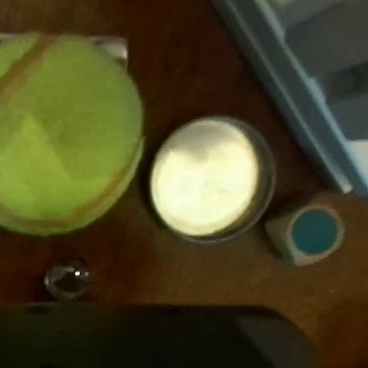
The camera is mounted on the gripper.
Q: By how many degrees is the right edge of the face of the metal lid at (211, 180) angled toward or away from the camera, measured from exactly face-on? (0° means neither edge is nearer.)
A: away from the camera by 13°
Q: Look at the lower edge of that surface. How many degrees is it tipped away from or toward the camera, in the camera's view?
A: away from the camera by 3°
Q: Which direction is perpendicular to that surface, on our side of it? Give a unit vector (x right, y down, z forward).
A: (0.19, 0.06, -0.98)
